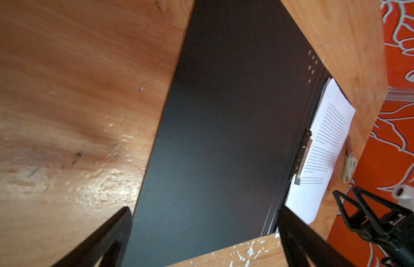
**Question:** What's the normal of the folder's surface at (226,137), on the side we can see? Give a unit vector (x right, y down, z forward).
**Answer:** x=0.55, y=0.26, z=-0.79

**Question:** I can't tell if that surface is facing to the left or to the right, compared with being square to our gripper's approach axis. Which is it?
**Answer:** right

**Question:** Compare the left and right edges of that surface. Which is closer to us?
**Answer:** left

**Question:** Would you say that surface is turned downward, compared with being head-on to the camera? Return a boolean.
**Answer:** true

